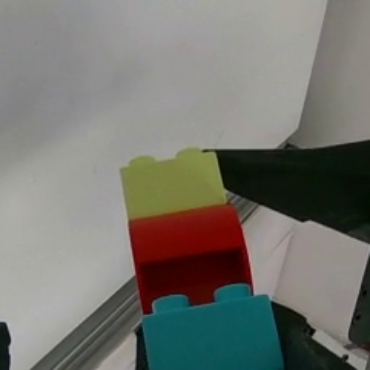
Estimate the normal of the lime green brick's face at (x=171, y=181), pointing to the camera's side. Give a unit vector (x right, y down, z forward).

(-0.03, -0.57, -0.82)

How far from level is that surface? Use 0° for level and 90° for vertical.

84°

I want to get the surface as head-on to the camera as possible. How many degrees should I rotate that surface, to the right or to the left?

turn it to the right by 4°

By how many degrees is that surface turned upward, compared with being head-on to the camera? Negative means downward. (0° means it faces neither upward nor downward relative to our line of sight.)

35

